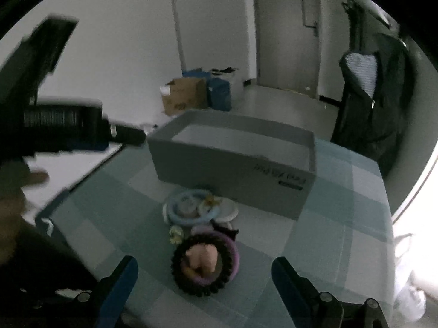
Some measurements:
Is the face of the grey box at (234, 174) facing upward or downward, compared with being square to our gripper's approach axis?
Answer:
downward
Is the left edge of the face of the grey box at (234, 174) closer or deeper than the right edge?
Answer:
deeper
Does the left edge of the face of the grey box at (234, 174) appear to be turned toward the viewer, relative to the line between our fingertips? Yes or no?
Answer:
no
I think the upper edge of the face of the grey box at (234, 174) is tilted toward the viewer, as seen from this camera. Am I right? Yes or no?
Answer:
yes
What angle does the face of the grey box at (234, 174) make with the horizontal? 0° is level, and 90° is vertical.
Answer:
89 degrees
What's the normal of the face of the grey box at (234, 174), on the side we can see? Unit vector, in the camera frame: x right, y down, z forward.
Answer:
(-0.39, 0.54, -0.75)
